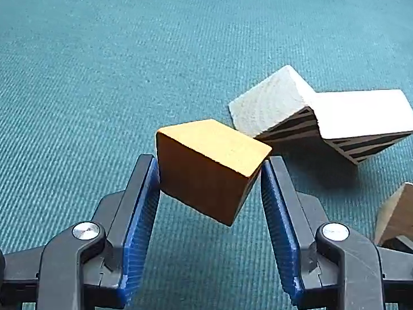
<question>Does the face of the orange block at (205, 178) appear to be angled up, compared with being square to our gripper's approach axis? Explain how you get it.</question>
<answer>Normal (right, down, forward): [-0.45, 0.68, -0.58]
Fingers: [-0.01, -0.48, 0.88]
Result: Nope.</answer>
